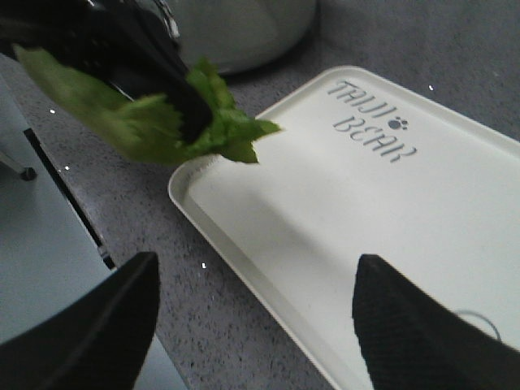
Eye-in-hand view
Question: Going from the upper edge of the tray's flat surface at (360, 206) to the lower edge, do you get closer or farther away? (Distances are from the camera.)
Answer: Closer.

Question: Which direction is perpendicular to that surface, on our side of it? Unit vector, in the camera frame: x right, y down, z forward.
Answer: (-0.10, -0.65, -0.76)

